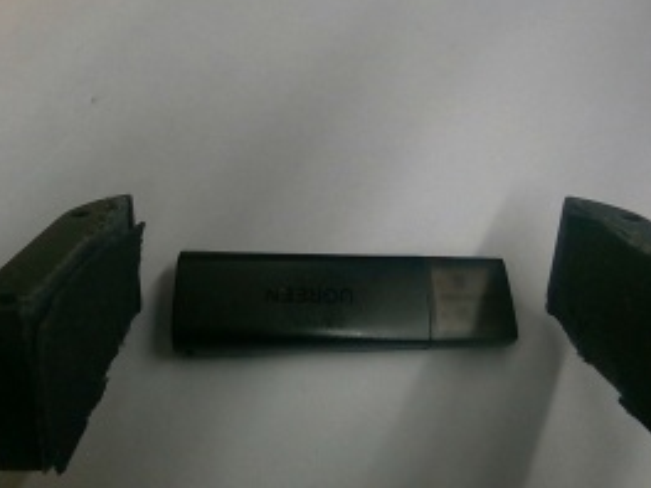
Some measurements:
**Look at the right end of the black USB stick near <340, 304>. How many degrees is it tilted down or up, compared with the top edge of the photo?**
0 deg.

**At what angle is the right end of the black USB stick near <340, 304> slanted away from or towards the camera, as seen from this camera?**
Away by 8 deg.

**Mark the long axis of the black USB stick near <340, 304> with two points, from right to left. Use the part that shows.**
<514, 303> and <173, 304>

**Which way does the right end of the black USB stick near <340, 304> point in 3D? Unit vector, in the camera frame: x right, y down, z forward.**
(1.00, 0.00, 0.10)

